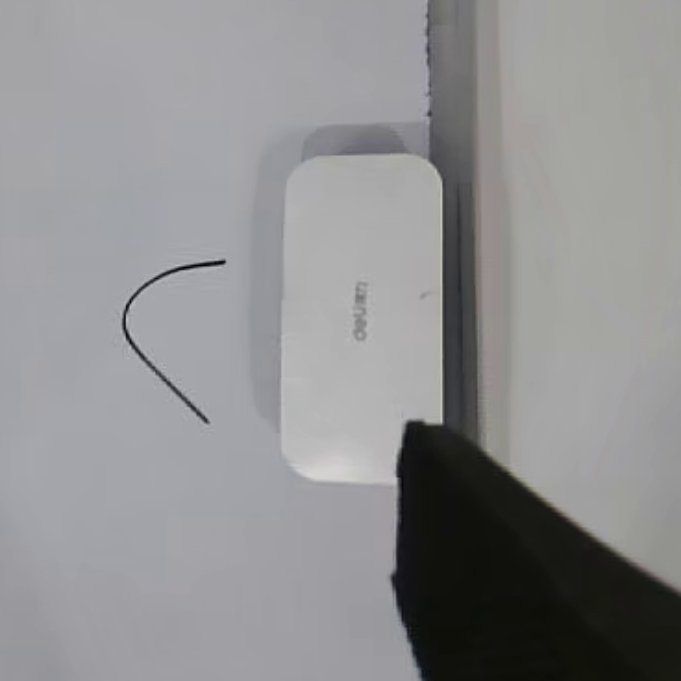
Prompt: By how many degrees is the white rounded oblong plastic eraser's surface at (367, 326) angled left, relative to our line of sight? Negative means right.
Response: 4

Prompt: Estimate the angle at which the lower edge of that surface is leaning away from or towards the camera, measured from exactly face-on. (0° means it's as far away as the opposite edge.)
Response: Towards by 4 degrees.

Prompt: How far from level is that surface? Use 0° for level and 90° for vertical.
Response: 2 degrees.

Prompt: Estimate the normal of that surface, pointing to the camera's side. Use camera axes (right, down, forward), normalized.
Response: (-0.09, -0.05, -0.99)

